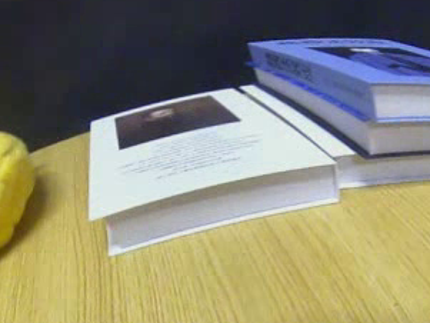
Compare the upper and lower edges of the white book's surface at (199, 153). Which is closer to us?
Lower.
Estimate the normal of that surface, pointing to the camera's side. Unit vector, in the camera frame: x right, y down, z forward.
[-0.23, -0.88, -0.41]
